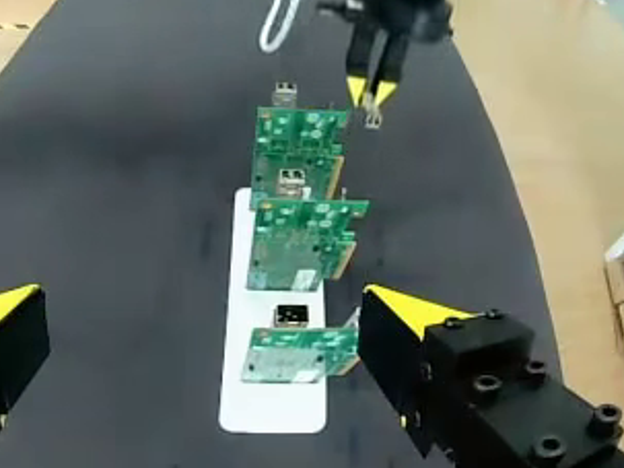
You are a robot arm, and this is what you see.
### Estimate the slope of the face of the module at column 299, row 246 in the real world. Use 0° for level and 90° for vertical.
89 deg

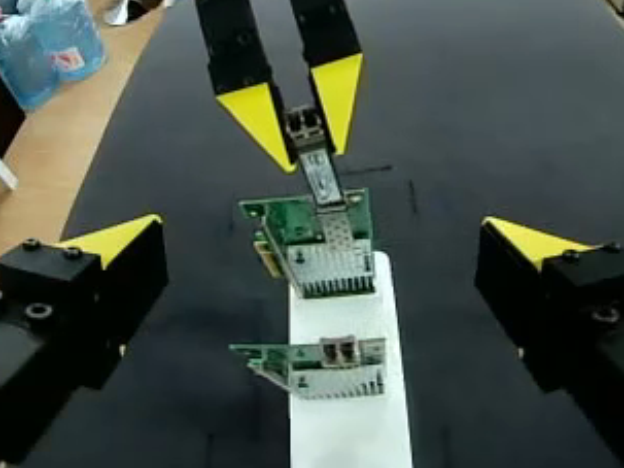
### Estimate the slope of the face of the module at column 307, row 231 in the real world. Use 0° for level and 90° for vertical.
84 deg

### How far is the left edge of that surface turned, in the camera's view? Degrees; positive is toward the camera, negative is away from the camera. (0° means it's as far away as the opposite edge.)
-4

